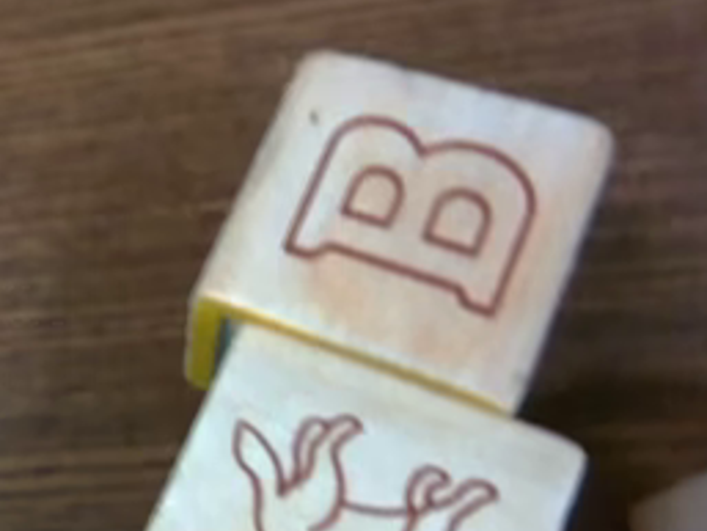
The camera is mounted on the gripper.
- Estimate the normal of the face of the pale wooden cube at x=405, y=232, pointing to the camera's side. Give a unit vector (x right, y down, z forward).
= (0.14, -0.41, -0.90)
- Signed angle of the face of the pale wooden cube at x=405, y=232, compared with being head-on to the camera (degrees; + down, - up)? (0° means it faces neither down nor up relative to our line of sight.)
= -27
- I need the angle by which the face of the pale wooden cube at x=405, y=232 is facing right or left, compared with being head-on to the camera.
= right by 12 degrees
